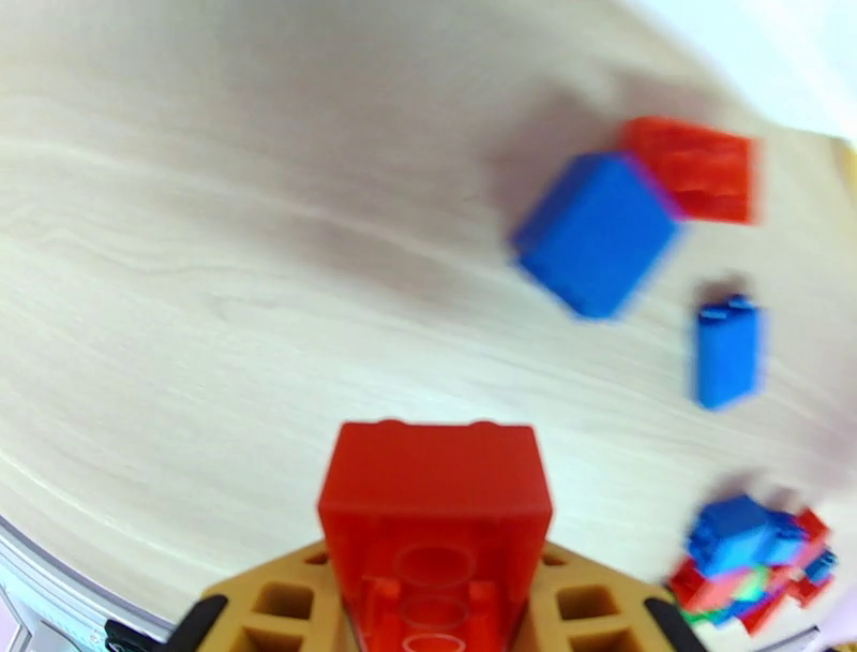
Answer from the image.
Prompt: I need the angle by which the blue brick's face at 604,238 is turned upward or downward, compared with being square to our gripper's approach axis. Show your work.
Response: Normal (right, down, forward): x=0.04, y=0.32, z=-0.95
Fingers: x=0.00, y=-0.44, z=0.90
Result: 8° upward

